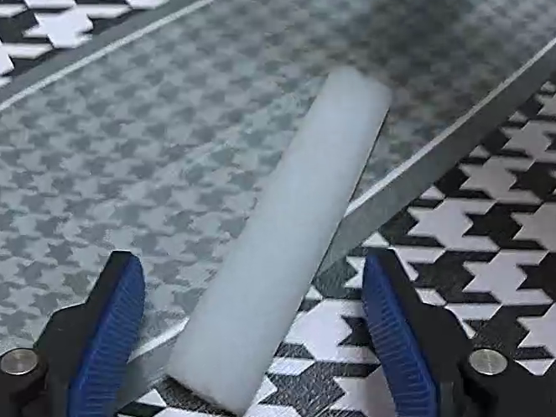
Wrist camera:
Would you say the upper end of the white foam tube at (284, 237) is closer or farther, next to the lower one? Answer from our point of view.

Farther

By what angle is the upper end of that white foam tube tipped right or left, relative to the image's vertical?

Right by 28°

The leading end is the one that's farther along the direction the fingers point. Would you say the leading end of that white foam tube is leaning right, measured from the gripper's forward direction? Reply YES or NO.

YES

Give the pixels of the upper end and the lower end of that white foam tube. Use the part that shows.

(366, 74) and (197, 395)

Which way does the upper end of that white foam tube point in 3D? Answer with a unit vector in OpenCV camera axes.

x=0.42, y=-0.78, z=0.45

